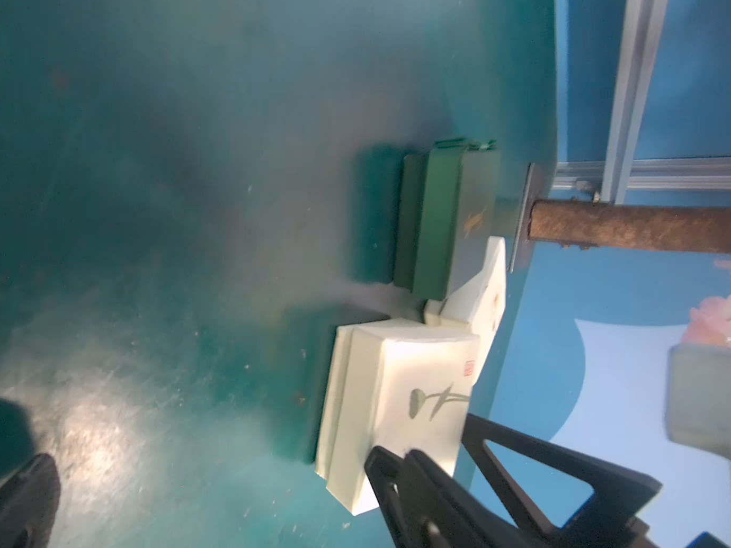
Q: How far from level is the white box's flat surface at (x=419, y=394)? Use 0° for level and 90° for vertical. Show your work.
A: Normal (right, down, forward): (0.75, 0.15, -0.64)
Up: (0.88, 0.21, -0.43)
Result: 15 degrees.
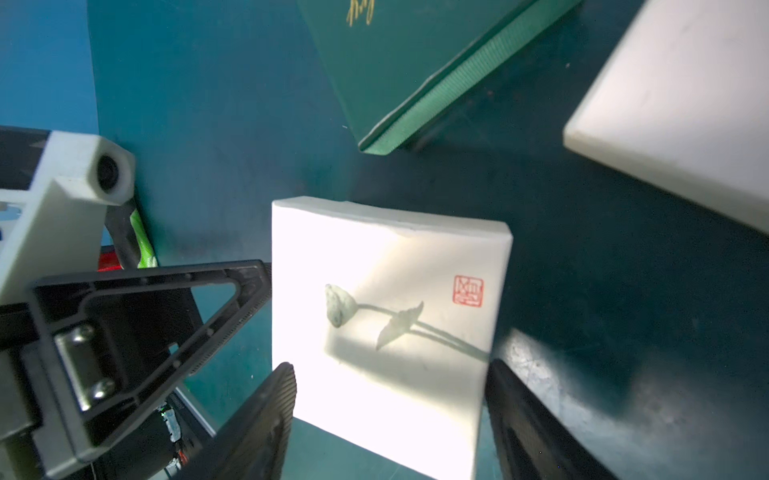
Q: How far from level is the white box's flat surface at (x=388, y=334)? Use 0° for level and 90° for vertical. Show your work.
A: Normal (right, down, forward): (-0.35, 0.15, -0.93)
Up: (-0.55, 0.13, -0.83)
Result: 13 degrees.
